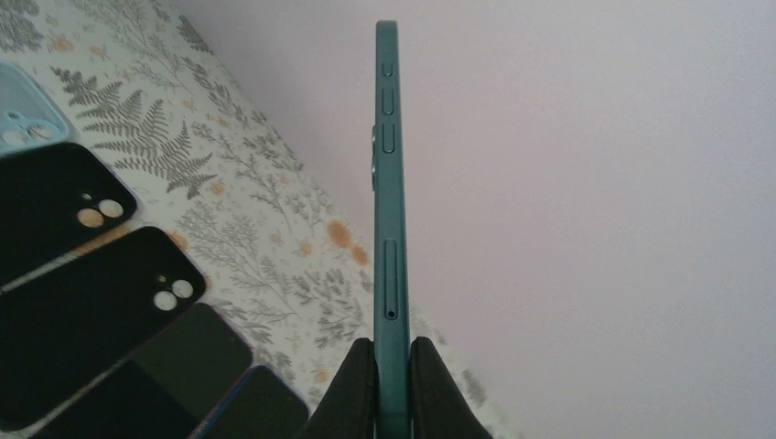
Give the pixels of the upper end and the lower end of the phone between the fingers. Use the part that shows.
x=385, y=21 and x=394, y=438
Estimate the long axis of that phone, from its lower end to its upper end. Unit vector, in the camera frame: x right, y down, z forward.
(-0.02, -0.87, 0.49)
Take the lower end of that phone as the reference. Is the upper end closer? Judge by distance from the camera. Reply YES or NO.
NO
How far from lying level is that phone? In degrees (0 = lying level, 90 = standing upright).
8 degrees
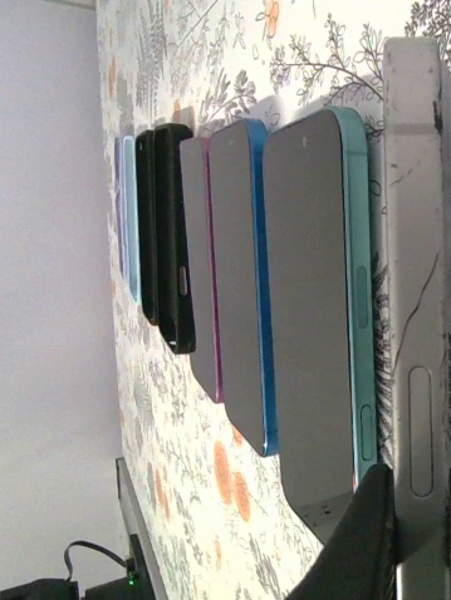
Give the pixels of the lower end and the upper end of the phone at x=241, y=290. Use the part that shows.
x=251, y=457 and x=232, y=118
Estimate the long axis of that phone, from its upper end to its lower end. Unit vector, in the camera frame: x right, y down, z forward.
(0.06, 0.99, 0.15)
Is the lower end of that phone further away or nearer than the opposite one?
further away
